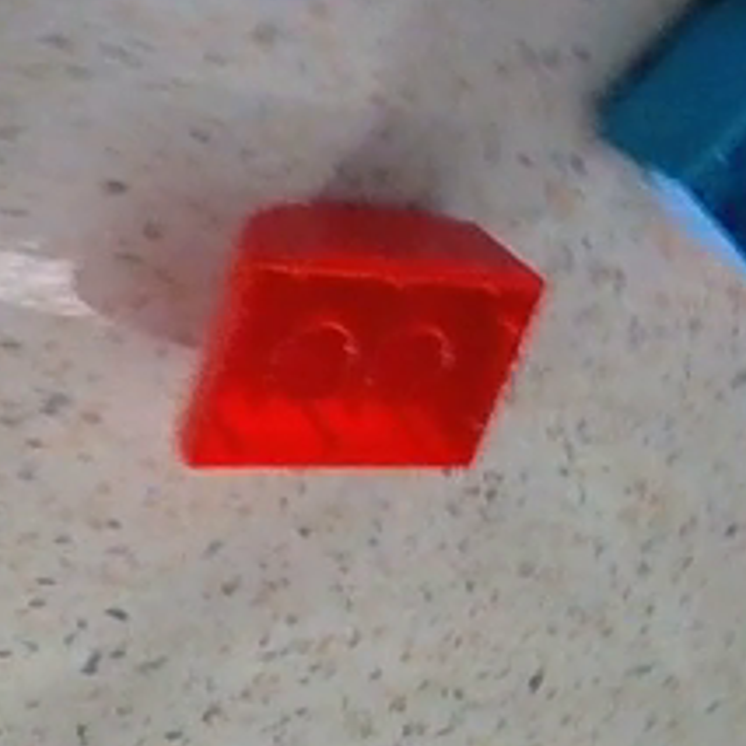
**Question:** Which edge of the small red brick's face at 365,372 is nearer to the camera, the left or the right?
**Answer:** Left.

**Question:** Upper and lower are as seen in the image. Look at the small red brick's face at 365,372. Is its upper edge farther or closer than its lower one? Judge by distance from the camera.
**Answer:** Closer.

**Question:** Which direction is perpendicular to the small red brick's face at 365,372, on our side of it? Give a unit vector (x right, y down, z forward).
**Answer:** (0.50, 0.49, -0.72)

